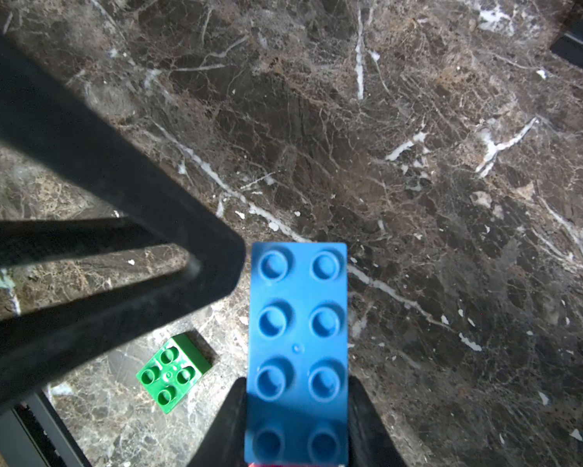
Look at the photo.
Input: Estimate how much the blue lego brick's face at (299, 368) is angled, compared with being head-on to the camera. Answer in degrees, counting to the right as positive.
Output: -2
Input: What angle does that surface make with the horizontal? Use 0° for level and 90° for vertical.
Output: 4°
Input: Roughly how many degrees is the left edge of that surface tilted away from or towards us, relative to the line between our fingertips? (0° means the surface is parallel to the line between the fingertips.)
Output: away by 3°
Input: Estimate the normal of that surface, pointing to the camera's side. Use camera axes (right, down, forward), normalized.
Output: x=-0.06, y=-0.16, z=-0.99
